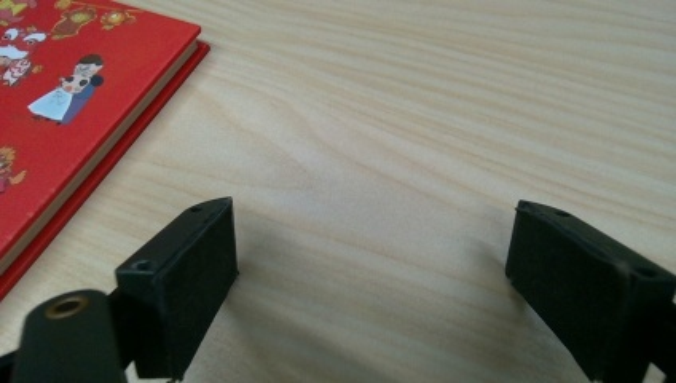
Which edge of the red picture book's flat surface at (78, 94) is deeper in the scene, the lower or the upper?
upper
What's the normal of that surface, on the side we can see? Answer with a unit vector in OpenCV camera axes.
[0.02, -0.45, -0.89]
